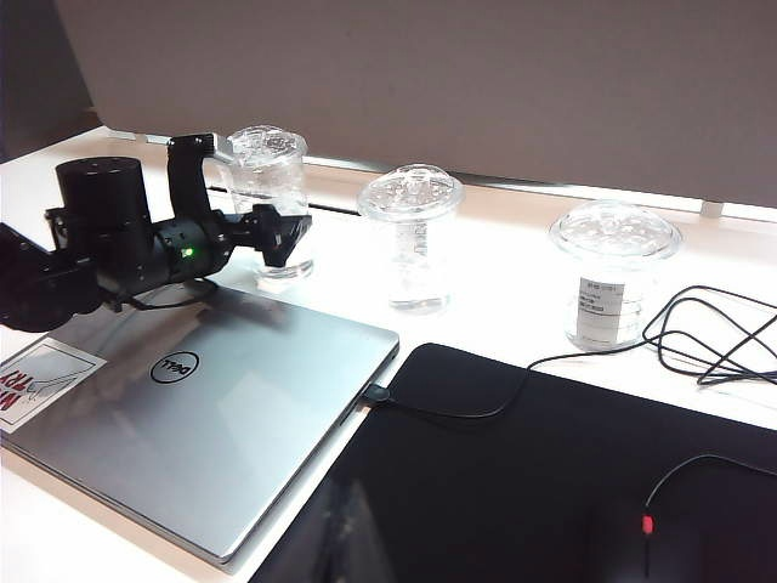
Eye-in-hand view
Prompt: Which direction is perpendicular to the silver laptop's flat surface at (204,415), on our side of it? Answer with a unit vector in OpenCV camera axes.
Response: (-0.10, -0.82, -0.57)

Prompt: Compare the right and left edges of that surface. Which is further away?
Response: left

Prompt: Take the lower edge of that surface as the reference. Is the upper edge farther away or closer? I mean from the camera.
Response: farther away

